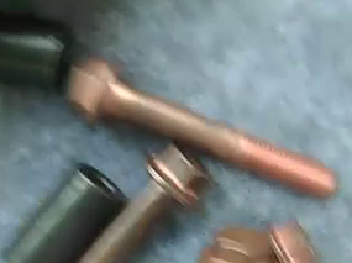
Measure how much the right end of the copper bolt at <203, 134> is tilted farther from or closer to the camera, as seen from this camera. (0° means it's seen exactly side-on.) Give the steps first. Ends: right <336, 187>; left <68, 79>
Axis, left to right (right, down, forward): (0.93, 0.37, 0.01)
Result: Farther from the camera by 4°.
